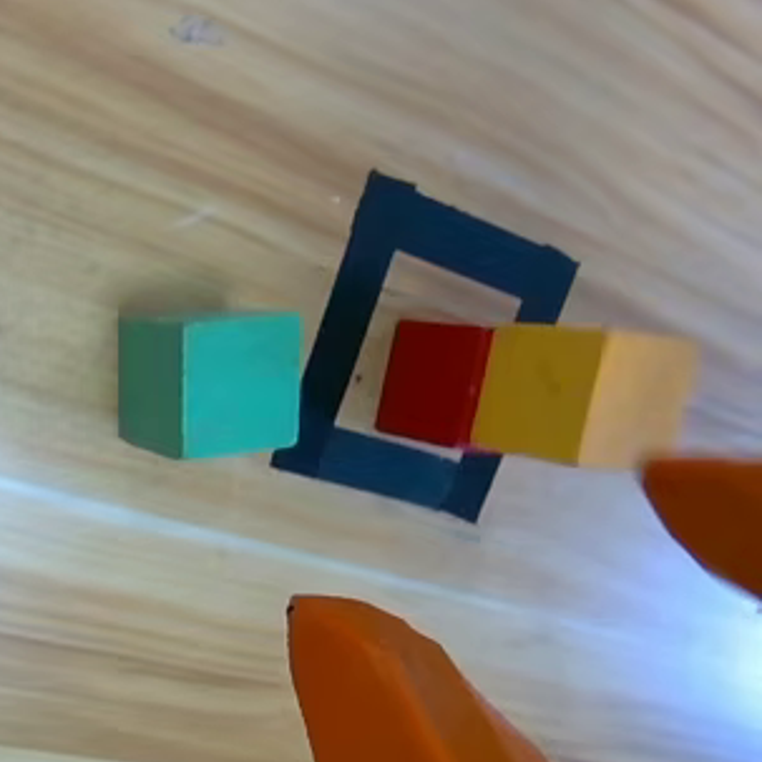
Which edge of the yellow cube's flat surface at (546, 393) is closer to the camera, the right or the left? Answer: right
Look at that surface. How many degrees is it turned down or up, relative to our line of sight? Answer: up by 5°
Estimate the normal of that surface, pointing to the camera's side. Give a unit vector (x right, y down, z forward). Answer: [-0.74, -0.07, -0.67]
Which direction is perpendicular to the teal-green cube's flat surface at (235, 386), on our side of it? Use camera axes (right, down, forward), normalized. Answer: [0.64, 0.12, -0.76]
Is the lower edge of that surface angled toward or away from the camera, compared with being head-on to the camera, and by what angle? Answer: away by 8°
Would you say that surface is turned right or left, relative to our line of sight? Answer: right
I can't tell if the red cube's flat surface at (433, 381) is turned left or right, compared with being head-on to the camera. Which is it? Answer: left
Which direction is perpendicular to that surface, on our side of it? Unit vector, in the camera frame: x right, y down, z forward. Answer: [-0.76, -0.12, -0.64]
